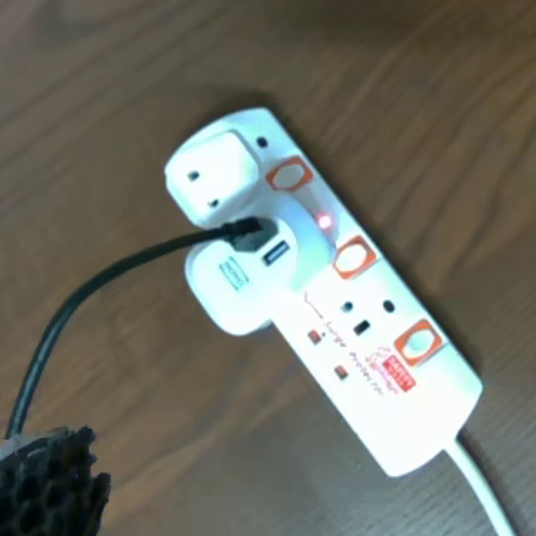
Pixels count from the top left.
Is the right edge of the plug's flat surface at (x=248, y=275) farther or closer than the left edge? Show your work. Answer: Normal (right, down, forward): [-0.29, 0.07, -0.95]
Result: Closer.
